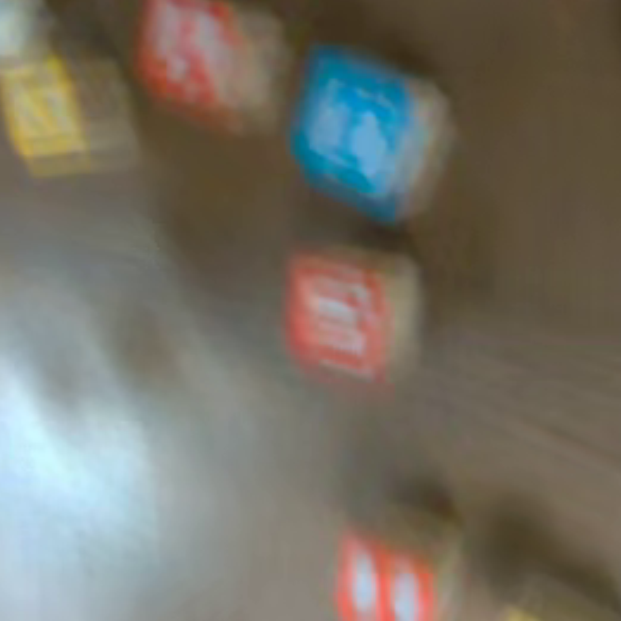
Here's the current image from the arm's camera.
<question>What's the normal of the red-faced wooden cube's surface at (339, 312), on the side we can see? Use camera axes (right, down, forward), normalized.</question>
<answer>x=-0.45, y=0.27, z=-0.85</answer>
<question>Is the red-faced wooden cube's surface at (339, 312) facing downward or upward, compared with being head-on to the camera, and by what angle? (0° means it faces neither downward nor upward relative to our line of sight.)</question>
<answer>17° downward</answer>
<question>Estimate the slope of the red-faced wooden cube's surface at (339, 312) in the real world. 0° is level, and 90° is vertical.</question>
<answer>1°</answer>
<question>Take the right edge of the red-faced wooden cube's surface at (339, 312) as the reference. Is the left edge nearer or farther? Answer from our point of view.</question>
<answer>Farther</answer>
